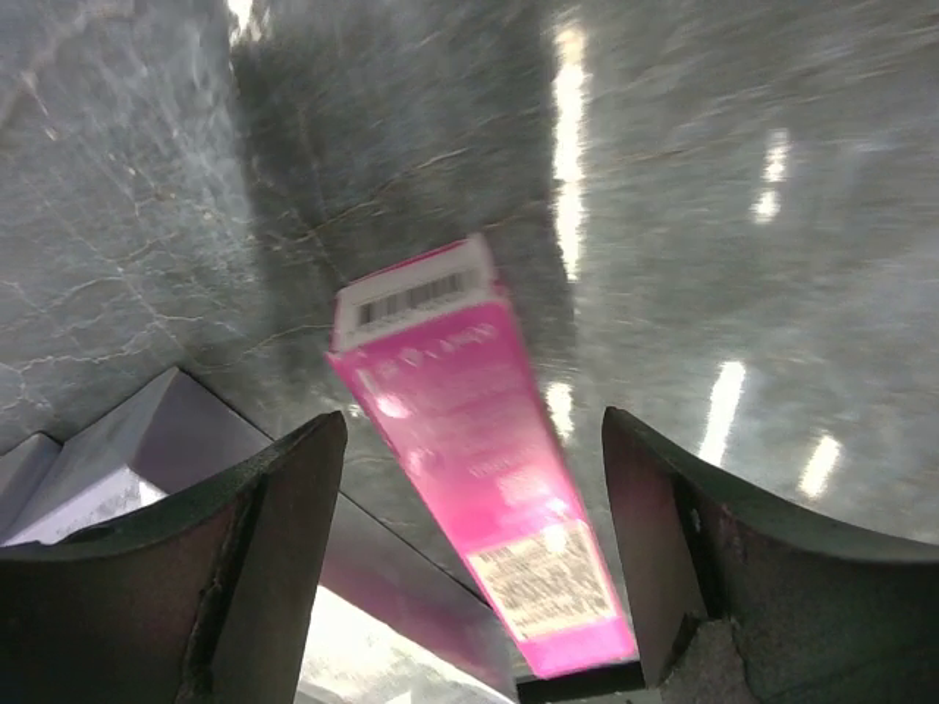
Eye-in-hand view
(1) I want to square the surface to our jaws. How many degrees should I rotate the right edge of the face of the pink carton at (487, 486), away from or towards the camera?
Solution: turn it 5° towards the camera
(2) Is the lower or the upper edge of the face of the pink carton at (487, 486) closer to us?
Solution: upper
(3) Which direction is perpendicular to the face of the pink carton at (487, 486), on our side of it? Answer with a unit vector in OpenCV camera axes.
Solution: [0.08, 0.60, -0.80]
